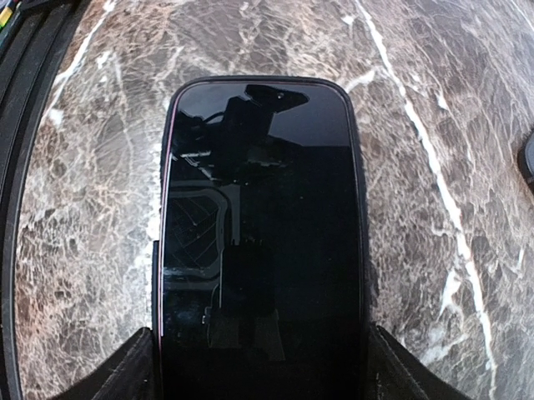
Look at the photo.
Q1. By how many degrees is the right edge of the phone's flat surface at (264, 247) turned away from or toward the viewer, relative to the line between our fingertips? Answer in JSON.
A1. {"direction": "away", "degrees": 3}

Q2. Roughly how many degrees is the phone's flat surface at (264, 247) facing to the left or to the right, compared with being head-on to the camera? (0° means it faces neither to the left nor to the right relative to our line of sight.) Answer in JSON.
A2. {"direction": "right", "degrees": 4}

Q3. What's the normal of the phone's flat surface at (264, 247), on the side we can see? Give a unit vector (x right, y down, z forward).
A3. x=0.08, y=-0.26, z=-0.96

